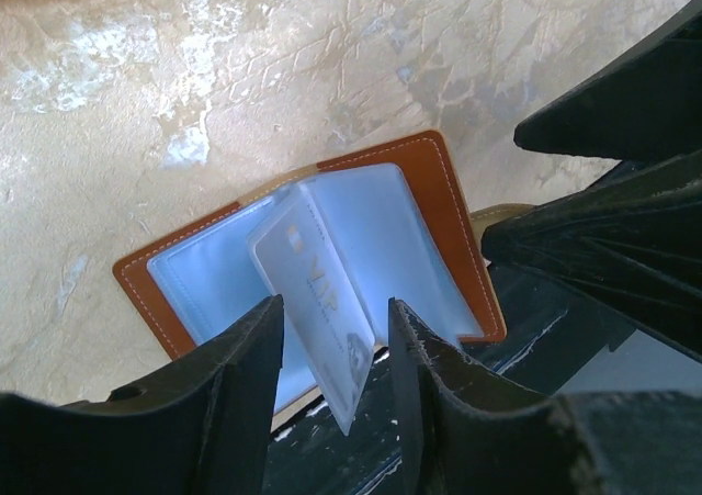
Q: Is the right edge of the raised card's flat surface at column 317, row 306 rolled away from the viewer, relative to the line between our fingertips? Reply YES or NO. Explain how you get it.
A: Normal (right, down, forward): [0.87, -0.21, -0.44]
Line between the fingertips: [1.00, 0.00, 0.00]
Result: YES
